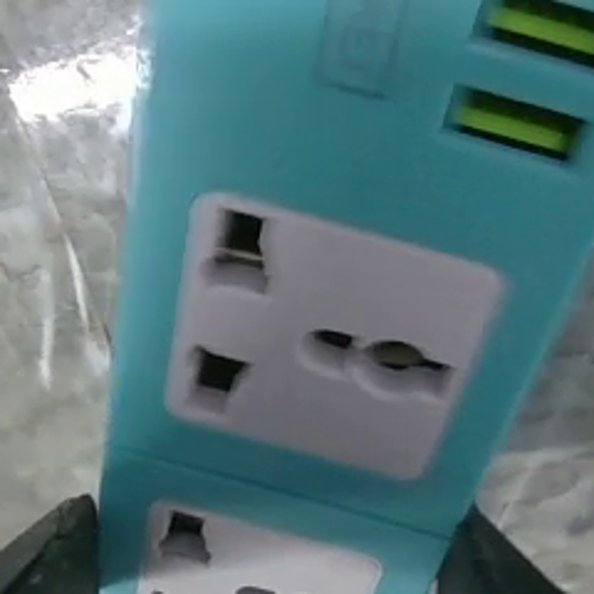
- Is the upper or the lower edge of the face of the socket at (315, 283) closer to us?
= the upper edge
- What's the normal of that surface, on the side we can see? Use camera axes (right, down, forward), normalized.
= (-0.18, 0.54, -0.82)
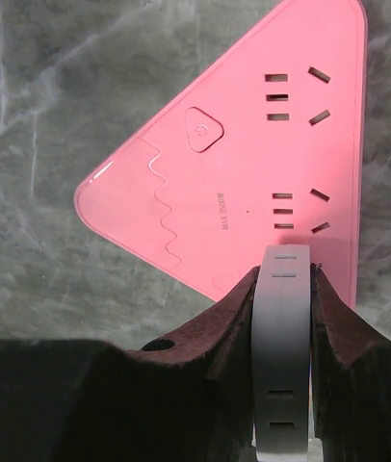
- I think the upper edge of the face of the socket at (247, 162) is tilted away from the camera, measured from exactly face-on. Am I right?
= no
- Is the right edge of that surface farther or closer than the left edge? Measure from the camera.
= closer
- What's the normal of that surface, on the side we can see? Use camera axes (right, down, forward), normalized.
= (-0.34, 0.44, -0.83)
